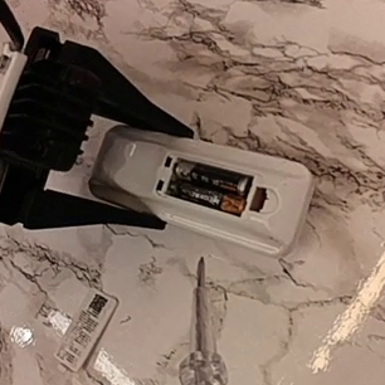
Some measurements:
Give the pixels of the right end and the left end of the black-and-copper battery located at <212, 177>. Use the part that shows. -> <250, 187> and <174, 167>
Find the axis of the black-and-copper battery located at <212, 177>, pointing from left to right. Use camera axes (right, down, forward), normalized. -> x=0.86, y=0.24, z=-0.46
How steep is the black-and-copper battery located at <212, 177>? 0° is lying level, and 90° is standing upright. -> 2 deg
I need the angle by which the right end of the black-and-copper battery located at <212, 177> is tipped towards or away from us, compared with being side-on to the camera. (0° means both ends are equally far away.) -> 26 deg towards
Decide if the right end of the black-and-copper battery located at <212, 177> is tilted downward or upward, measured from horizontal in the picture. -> down
